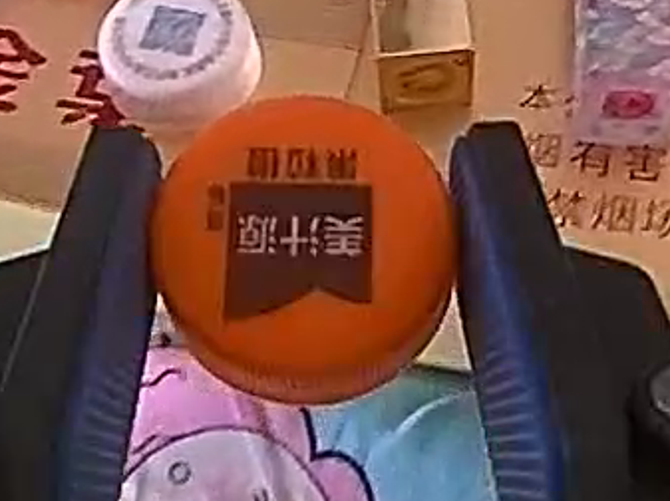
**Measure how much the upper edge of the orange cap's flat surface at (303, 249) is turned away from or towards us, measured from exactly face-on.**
20 degrees away from us.

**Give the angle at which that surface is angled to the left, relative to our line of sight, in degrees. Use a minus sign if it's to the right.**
2

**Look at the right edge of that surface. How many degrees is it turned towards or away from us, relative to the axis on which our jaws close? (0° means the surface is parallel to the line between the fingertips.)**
2 degrees towards us.

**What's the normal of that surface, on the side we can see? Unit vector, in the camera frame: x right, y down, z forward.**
x=-0.01, y=-0.34, z=-0.94

